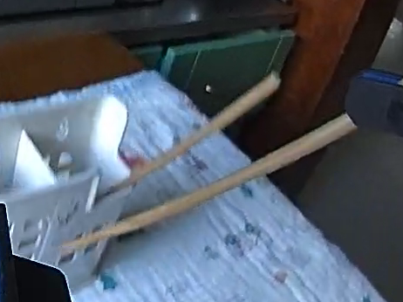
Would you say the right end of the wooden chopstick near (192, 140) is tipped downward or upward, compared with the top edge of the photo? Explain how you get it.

Ends: right (280, 79); left (100, 197)
Result: upward

